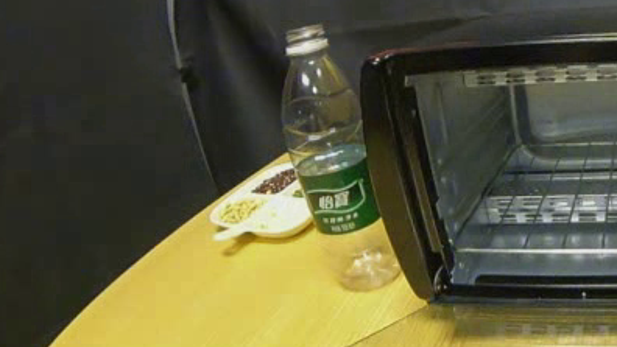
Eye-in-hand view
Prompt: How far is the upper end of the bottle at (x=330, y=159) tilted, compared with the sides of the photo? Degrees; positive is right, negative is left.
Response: -14

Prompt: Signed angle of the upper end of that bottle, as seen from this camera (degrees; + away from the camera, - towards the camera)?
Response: -10

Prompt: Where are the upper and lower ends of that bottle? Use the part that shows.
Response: (x=307, y=26) and (x=372, y=289)

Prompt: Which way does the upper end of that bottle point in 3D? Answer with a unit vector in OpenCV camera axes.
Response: x=-0.26, y=-0.95, z=-0.18

